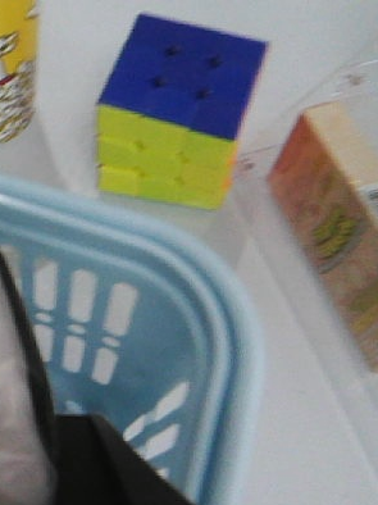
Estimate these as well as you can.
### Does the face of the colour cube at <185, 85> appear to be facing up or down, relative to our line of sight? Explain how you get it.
Normal (right, down, forward): x=0.21, y=-0.49, z=-0.85
Result: up

